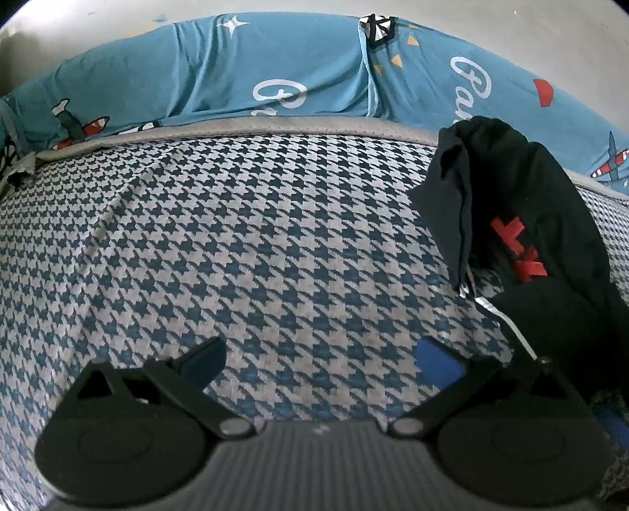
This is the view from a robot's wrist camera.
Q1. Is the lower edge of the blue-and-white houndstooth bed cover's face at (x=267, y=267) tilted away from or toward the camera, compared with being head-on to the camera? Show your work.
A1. Normal (right, down, forward): [0.07, -0.61, -0.79]
Result: Toward

